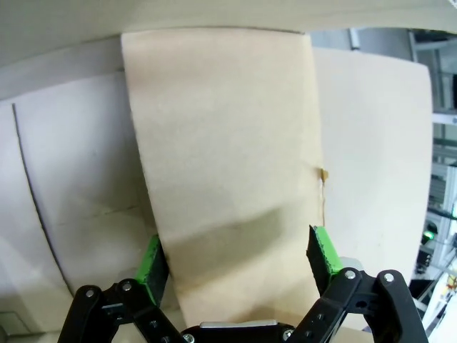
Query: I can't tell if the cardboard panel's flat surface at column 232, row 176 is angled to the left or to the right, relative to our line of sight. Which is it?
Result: Right
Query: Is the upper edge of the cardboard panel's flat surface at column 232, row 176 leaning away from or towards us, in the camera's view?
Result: Towards
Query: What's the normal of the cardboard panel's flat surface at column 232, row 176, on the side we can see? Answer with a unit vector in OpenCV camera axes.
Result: [0.43, 0.17, -0.89]
